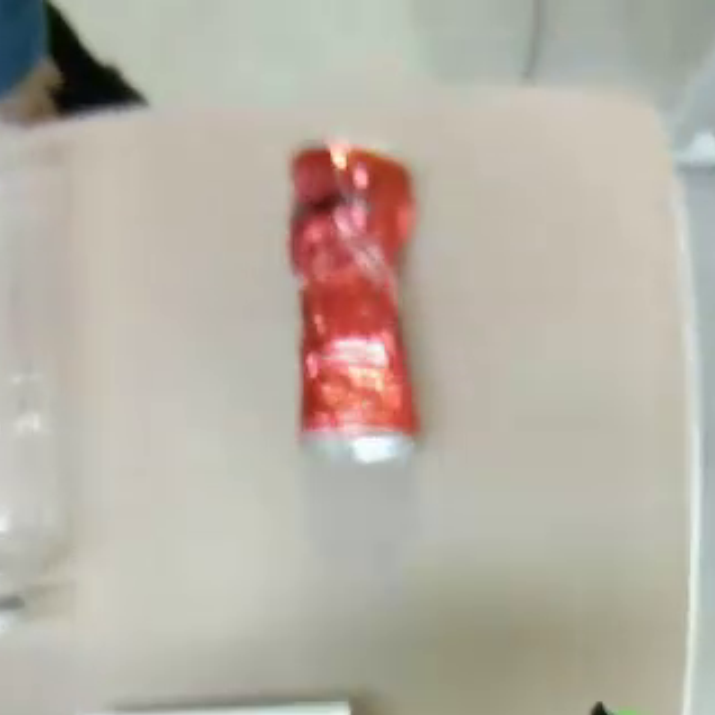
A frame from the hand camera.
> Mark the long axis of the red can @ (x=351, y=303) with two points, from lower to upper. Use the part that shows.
(x=359, y=462) and (x=342, y=144)
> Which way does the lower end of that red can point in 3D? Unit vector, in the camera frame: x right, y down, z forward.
(0.05, 0.97, -0.23)
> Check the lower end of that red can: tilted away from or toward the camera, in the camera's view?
Toward the camera
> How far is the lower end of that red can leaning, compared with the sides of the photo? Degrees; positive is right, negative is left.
3
